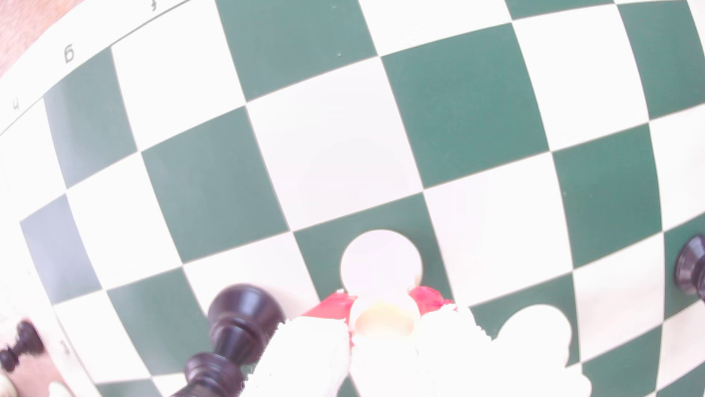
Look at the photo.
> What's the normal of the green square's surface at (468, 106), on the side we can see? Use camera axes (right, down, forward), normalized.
x=-0.07, y=0.23, z=-0.97
